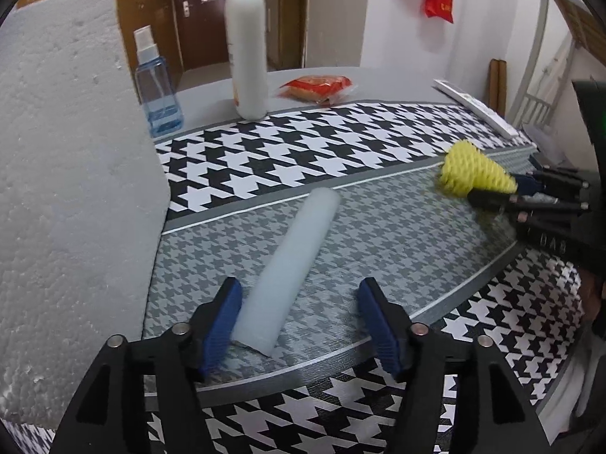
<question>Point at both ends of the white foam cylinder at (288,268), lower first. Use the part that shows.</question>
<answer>(248,347) and (328,187)</answer>
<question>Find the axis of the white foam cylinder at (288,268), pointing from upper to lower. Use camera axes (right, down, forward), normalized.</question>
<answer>(-0.39, 0.75, -0.54)</answer>
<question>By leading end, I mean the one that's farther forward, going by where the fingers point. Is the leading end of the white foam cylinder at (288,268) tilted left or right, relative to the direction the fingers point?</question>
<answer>Right.</answer>
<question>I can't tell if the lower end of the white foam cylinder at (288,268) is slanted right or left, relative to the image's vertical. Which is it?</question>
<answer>Left.</answer>
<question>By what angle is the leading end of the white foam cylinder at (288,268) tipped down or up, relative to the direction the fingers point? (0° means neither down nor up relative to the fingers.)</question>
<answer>38° up.</answer>
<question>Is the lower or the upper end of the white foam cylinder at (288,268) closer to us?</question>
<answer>The lower end.</answer>
